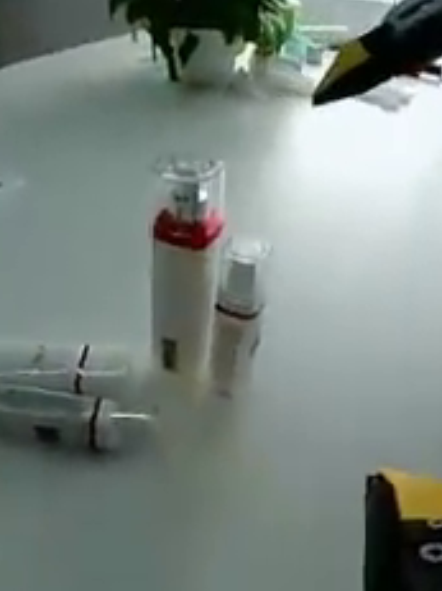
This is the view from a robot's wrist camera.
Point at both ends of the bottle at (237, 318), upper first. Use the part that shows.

(247, 240) and (225, 395)

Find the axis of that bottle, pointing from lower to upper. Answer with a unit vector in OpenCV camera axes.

(0.08, -0.82, -0.56)

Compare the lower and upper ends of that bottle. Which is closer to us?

Upper.

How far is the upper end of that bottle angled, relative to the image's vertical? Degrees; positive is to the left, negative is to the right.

-8

